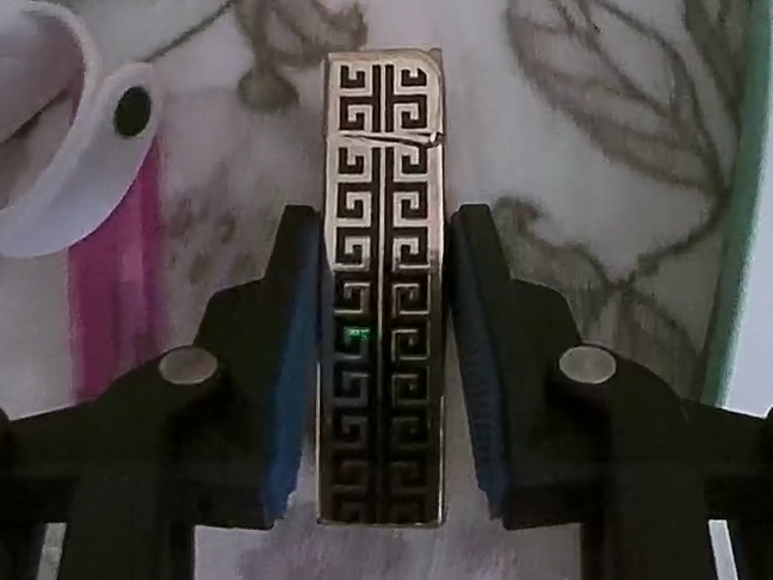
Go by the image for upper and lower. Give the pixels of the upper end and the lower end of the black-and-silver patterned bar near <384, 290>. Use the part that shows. <388, 49> and <380, 528>
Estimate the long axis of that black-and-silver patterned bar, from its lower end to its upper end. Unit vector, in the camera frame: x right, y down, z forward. [0.01, -1.00, 0.03]
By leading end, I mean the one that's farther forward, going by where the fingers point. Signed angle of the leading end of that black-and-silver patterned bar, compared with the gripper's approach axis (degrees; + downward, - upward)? -54
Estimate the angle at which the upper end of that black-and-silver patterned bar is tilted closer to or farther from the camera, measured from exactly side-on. 2° farther.
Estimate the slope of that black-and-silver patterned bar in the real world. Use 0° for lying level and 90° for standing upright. 0°.
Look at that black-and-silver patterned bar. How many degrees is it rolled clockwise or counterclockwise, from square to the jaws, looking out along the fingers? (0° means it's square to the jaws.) 1° CW.
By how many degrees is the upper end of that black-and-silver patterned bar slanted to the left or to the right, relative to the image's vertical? 1° right.
